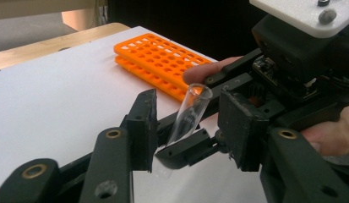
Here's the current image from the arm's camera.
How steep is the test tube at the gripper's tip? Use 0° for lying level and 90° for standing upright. 80°
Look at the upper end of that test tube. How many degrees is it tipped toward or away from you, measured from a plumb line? Away from me by 4°
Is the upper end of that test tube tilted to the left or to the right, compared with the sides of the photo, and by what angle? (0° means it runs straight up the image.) To the right by 31°
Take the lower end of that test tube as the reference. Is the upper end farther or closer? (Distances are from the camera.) Closer
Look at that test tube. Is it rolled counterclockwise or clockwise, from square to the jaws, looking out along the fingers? Clockwise
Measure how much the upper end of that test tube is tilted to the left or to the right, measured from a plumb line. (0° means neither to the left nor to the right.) To the right by 9°
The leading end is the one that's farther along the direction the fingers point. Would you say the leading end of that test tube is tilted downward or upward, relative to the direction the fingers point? Downward
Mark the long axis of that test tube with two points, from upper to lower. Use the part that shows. (206, 86) and (169, 147)
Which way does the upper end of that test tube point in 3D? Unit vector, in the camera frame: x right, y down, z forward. [0.36, -0.71, -0.60]
